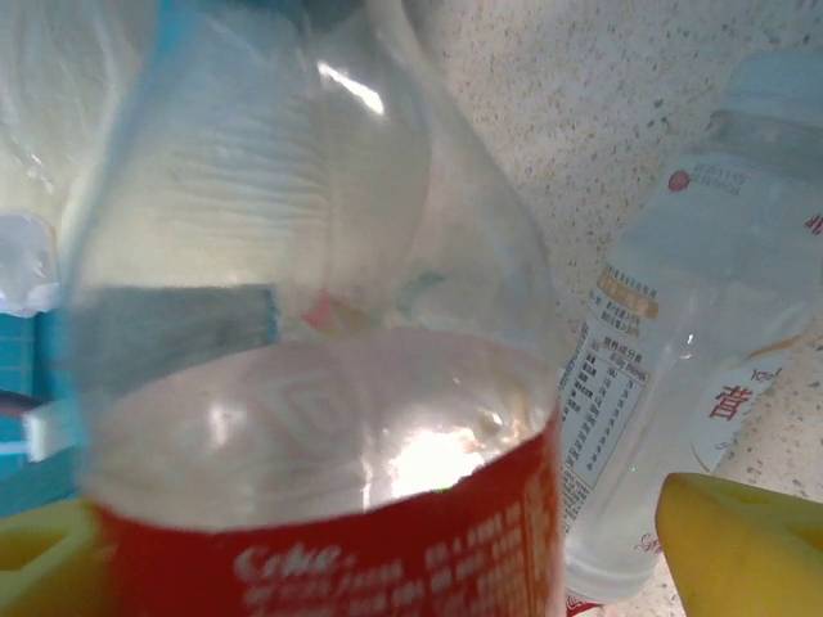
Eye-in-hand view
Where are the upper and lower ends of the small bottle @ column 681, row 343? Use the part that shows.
column 814, row 53 and column 567, row 590
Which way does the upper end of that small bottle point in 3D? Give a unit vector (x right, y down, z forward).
x=0.26, y=-0.92, z=-0.28
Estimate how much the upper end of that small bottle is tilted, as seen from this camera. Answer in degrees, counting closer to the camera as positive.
13
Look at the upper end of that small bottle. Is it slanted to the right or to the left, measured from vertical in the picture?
To the right
